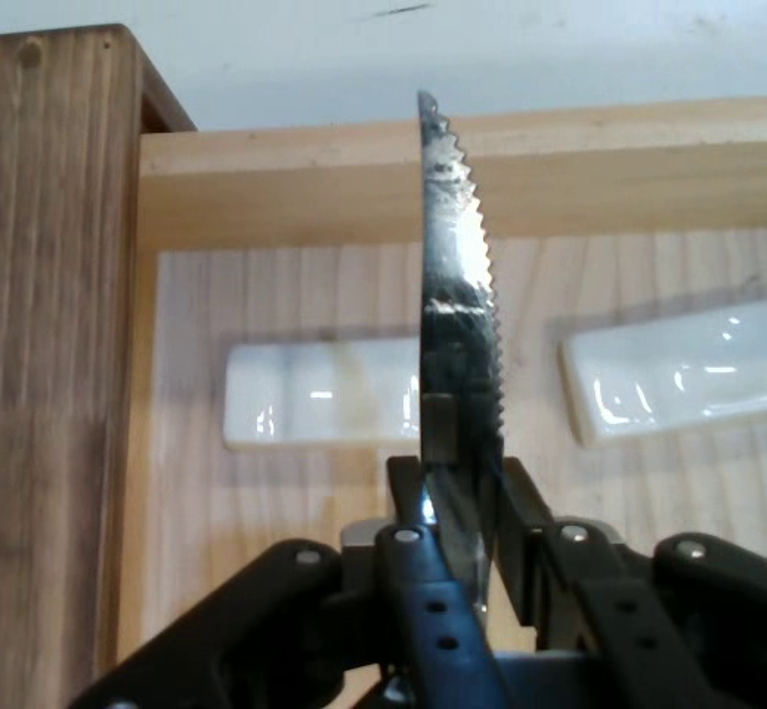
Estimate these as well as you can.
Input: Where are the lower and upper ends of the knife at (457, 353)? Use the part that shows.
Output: (467, 619) and (449, 89)
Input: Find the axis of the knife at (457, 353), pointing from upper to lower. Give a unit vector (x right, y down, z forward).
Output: x=0.04, y=1.00, z=0.07
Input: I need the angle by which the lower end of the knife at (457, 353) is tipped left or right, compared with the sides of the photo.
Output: 2 degrees right
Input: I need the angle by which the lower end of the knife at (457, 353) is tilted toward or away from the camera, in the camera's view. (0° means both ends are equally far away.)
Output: 5 degrees away from the camera
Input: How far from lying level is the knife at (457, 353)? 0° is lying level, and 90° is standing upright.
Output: 15 degrees
